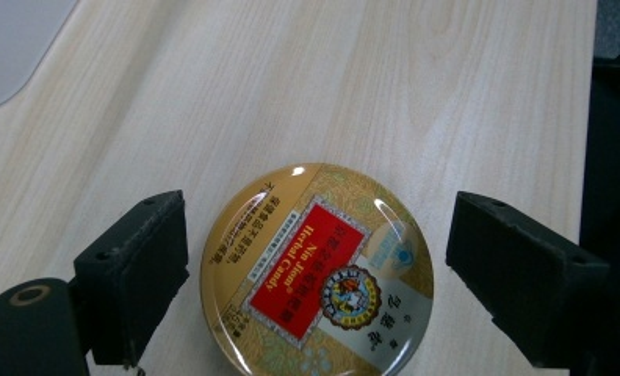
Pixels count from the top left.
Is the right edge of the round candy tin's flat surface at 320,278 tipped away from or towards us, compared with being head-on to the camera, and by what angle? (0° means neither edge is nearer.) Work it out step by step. Normal (right, down, forward): [0.09, -0.25, -0.96]
Result: 7° away
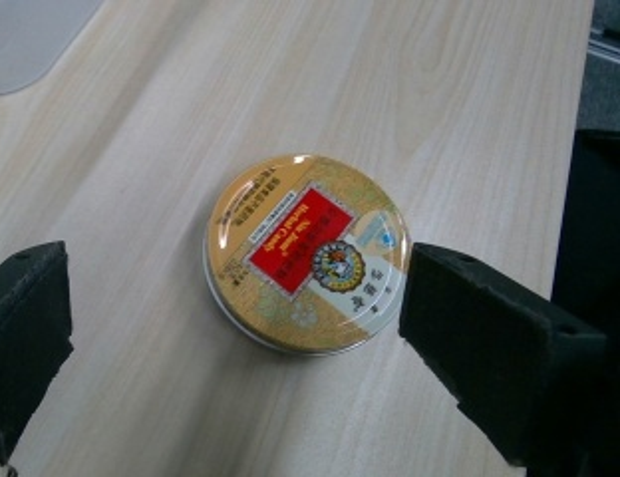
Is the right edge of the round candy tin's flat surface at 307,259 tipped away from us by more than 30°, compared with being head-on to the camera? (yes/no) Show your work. Normal (right, down, forward): [0.26, -0.36, -0.90]
Result: no
